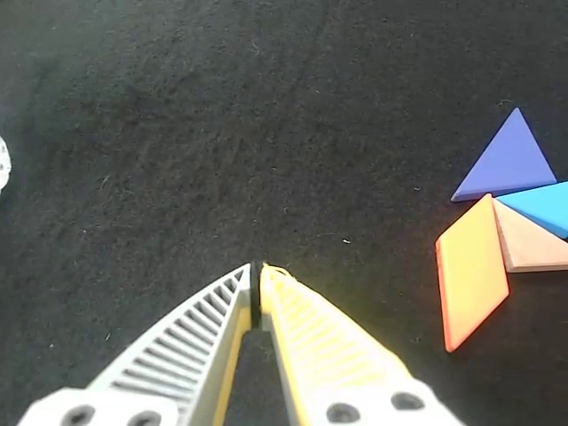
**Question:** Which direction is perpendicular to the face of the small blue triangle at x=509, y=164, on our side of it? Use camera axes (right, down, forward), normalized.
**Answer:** (-0.14, -0.47, -0.87)

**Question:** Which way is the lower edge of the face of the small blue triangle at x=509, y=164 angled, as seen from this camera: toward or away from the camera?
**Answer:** Toward.

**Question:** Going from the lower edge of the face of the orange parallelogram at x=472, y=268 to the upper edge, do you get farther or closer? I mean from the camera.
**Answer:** Farther.

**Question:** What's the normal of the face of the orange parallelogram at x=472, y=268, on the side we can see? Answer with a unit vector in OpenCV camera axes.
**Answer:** (-0.06, -0.47, -0.88)

